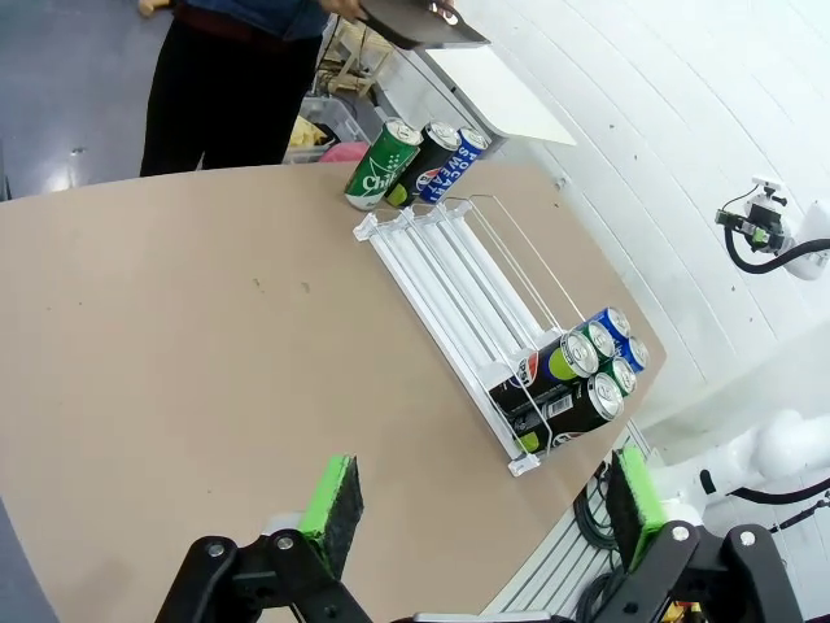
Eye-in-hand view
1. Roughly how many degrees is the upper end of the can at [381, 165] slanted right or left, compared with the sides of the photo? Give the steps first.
Ends: upper [409, 126]; lower [352, 205]
Result: right by 36°
